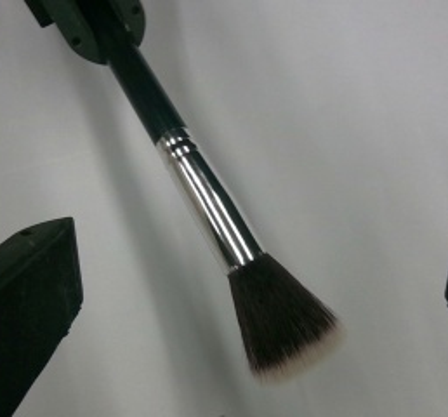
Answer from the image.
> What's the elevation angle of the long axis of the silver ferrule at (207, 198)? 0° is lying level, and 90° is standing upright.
10 deg
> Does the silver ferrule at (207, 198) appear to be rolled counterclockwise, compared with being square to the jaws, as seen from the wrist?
yes
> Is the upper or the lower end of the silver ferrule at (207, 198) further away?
upper
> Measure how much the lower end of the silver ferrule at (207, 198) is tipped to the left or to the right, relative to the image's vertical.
right by 30 deg
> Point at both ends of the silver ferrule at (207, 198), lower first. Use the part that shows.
(245, 264) and (169, 131)
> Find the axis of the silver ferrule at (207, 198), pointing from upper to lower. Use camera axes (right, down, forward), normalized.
[0.48, 0.83, -0.27]
